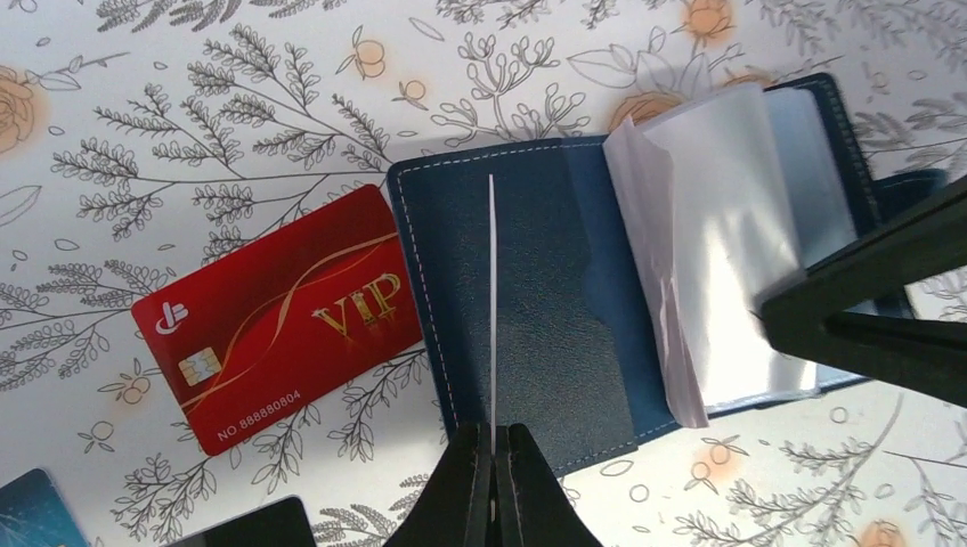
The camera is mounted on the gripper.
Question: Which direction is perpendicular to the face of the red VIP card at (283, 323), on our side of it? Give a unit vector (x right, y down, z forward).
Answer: x=0.11, y=-0.11, z=-0.99

